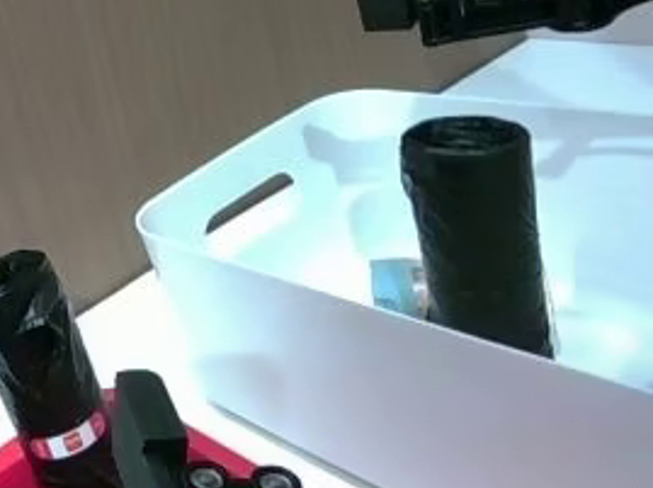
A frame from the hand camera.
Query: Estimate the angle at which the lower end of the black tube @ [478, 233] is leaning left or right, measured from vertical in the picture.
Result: right by 8°
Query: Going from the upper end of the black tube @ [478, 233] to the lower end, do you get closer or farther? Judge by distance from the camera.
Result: farther
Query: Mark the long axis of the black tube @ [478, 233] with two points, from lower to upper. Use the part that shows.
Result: [496, 356] and [461, 115]
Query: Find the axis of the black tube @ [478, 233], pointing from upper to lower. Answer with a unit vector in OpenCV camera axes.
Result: [0.14, 0.85, 0.51]
